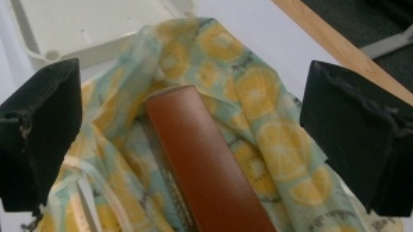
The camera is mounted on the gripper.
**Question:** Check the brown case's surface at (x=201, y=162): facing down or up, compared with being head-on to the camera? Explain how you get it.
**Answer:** Normal (right, down, forward): [0.22, -0.49, -0.84]
Result: up

